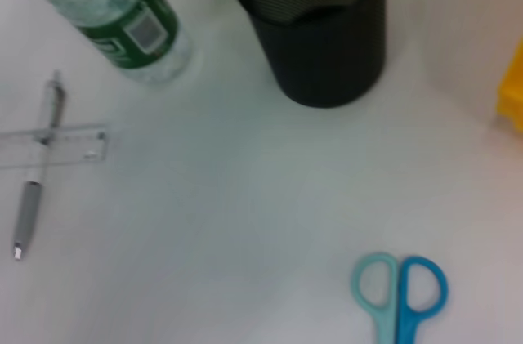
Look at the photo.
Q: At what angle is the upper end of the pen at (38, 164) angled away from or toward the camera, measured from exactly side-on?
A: away from the camera by 18 deg
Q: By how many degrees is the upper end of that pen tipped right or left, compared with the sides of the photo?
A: right by 12 deg
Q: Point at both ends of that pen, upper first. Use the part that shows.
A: (58, 72) and (17, 260)
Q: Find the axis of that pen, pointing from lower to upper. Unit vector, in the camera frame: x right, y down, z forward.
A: x=0.04, y=-0.94, z=0.33
